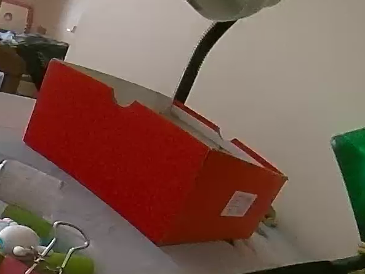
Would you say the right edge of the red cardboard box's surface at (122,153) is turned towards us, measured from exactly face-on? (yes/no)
Yes.
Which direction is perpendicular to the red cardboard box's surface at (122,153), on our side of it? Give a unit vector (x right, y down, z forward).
(-0.45, -0.12, -0.89)
